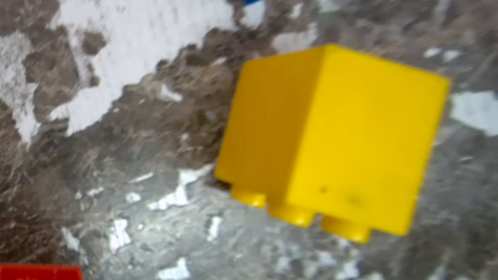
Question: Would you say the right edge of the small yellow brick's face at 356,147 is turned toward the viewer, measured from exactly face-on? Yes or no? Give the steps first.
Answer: Normal (right, down, forward): [0.56, 0.08, -0.83]
Result: no

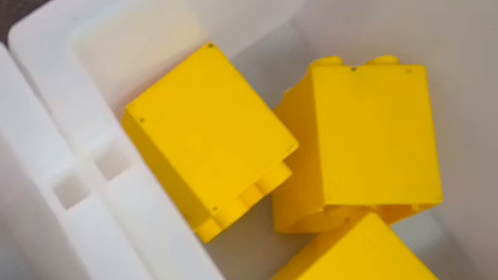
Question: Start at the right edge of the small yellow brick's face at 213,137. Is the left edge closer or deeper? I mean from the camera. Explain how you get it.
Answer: Normal (right, down, forward): [0.34, -0.35, -0.87]
Result: closer

